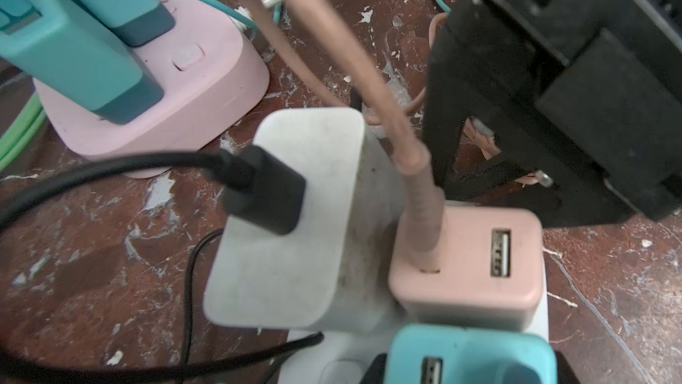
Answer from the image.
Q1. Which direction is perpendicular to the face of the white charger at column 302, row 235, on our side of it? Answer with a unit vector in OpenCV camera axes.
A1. [-0.40, -0.38, -0.84]

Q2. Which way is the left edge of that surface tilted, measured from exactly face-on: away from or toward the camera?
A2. away

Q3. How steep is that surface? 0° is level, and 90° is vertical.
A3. 2°

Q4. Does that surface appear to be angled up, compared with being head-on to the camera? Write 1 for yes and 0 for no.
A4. 1

